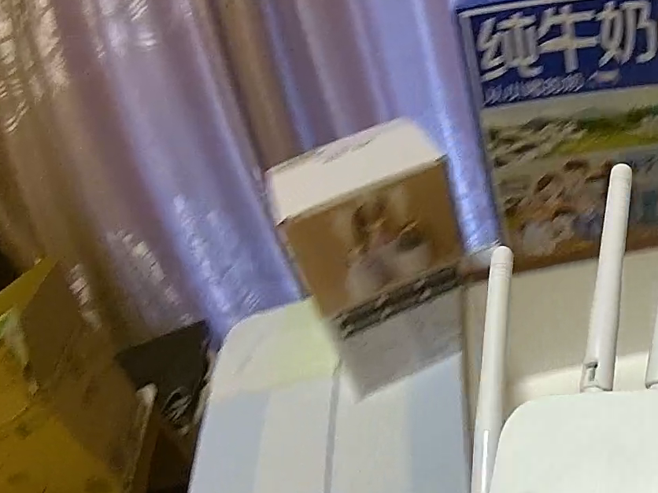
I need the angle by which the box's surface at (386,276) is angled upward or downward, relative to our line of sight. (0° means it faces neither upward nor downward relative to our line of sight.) Down by 28°.
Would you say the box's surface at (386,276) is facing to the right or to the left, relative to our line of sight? Right.
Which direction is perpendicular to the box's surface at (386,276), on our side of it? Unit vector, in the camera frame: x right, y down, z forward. x=0.16, y=0.41, z=-0.90
